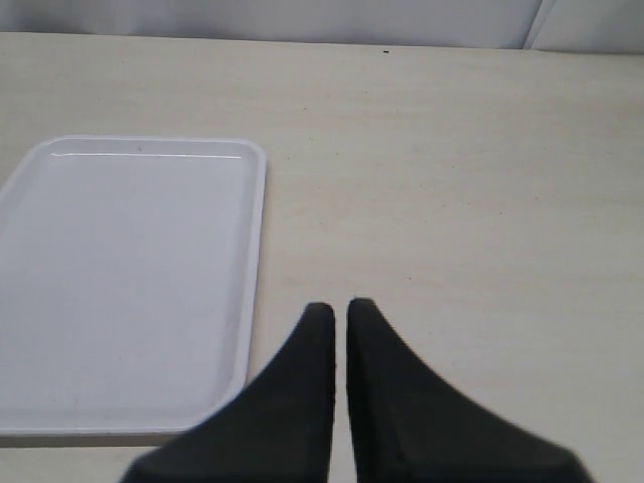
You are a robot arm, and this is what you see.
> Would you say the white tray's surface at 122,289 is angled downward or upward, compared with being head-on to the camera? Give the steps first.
Normal (right, down, forward): x=0.05, y=-0.69, z=-0.72
Result: Up
